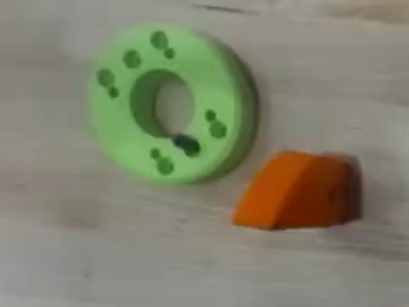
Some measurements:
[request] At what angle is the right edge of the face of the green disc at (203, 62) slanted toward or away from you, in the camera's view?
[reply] 31° toward
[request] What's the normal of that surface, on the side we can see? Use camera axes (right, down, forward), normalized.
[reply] x=-0.51, y=-0.06, z=-0.86
